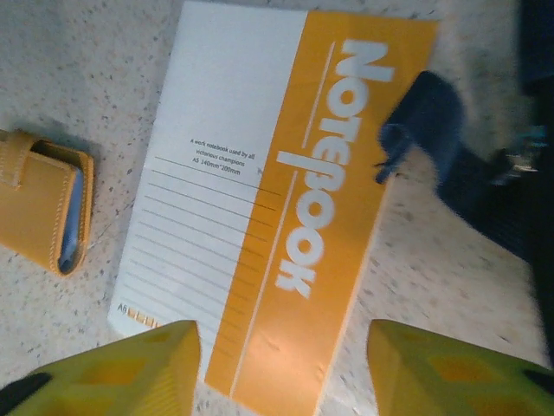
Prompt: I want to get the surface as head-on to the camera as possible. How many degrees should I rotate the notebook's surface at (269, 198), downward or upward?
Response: Turn it 4 degrees down.

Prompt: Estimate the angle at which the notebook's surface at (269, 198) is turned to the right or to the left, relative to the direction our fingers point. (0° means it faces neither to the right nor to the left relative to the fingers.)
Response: 24 degrees left.

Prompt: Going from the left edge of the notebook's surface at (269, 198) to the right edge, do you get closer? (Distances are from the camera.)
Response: Yes.

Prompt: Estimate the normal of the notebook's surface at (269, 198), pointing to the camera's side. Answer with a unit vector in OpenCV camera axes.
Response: [-0.38, -0.03, -0.93]

